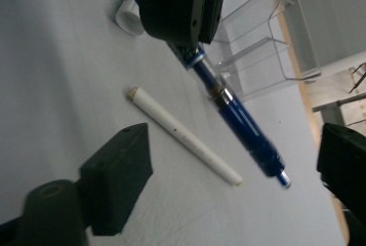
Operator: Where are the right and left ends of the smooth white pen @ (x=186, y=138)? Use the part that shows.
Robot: (x=240, y=184) and (x=131, y=90)
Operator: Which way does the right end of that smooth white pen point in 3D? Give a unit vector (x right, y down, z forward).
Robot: x=0.69, y=0.63, z=0.36
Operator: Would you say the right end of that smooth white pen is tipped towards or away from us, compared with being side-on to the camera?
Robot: Away from us
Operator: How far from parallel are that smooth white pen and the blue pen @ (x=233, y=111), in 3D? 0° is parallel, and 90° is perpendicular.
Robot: 19°
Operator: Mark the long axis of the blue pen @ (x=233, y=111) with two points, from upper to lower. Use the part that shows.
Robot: (x=178, y=35) and (x=287, y=187)
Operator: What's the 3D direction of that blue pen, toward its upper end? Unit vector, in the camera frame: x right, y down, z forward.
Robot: x=-0.60, y=-0.79, z=-0.09
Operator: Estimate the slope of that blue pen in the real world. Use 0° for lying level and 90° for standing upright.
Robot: 7°
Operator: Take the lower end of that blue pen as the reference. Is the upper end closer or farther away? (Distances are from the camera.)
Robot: Closer
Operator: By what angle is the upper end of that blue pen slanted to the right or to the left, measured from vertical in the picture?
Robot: 35° to the left
